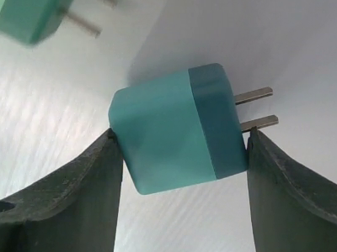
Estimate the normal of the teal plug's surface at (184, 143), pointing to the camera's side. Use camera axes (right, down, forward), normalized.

x=-0.07, y=0.40, z=-0.91

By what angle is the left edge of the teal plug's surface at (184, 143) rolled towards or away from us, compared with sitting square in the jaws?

1 degree away from us

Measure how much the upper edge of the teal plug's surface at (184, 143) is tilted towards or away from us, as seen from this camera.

26 degrees towards us

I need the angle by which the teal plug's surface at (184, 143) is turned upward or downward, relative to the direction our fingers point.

32 degrees upward

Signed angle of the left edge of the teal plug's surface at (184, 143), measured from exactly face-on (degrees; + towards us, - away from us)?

-2

